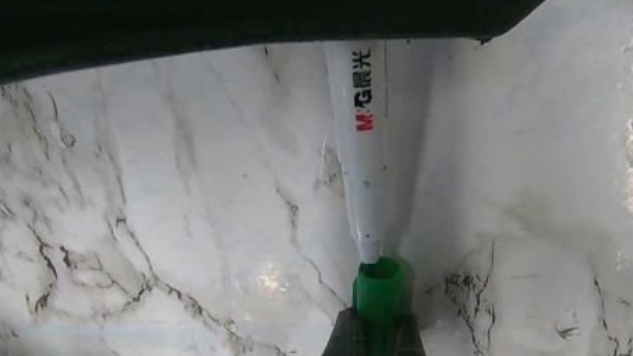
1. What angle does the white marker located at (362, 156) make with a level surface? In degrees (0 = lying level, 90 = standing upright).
21 deg
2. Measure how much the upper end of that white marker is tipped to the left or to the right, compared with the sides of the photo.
4 deg left
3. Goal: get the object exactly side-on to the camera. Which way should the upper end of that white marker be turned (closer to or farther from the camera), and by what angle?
turn it 40 deg farther from the camera
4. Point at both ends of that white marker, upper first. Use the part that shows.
(354, 41) and (370, 264)
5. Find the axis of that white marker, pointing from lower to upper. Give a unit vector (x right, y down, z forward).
[-0.11, -0.75, -0.65]
